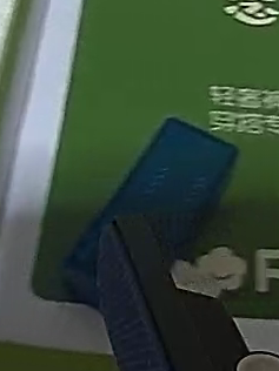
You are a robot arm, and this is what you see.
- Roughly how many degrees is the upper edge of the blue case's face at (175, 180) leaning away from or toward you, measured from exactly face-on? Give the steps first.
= Normal (right, down, forward): (0.01, -0.57, -0.82)
Result: 35 degrees away.
